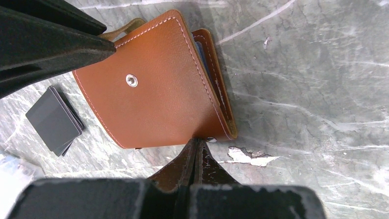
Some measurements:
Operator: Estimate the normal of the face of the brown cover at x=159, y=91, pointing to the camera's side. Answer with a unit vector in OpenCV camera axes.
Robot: [-0.37, 0.47, -0.80]
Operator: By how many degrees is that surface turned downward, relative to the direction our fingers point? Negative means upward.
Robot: -18
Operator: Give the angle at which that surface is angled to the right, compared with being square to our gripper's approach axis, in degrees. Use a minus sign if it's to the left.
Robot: -19
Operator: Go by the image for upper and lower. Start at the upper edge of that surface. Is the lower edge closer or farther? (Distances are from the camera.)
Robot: Farther
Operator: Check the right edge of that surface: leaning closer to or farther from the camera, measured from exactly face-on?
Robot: Closer to the camera
